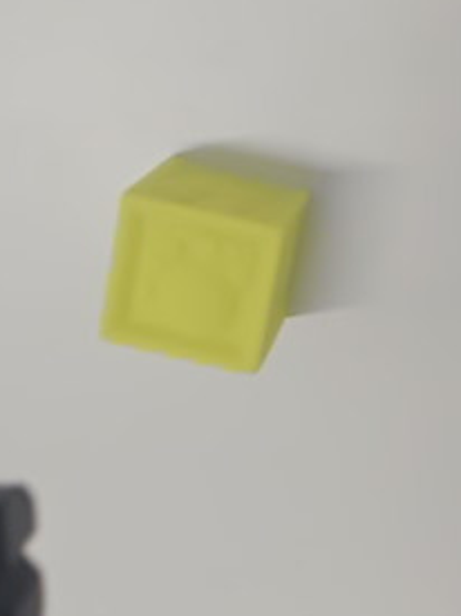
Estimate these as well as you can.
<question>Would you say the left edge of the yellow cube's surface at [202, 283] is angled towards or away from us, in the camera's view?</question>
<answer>Away.</answer>
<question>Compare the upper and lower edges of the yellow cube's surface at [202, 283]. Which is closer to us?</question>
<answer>Upper.</answer>
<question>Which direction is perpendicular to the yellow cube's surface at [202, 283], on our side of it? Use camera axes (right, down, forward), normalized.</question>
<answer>(-0.22, 0.30, -0.93)</answer>
